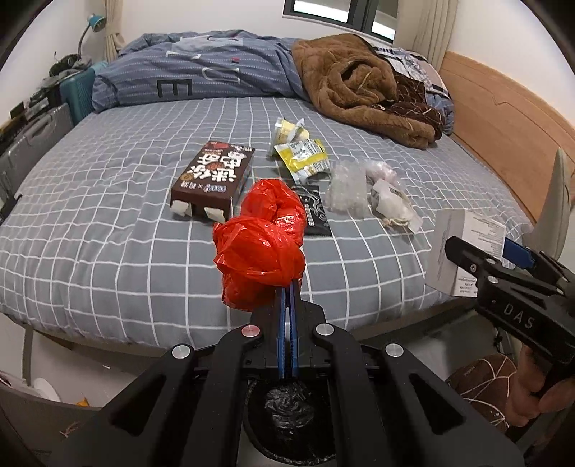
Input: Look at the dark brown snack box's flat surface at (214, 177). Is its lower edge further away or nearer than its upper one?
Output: nearer
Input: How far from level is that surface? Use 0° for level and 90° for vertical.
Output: 4°
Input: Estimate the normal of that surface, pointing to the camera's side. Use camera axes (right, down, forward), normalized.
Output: [0.21, -0.63, -0.75]
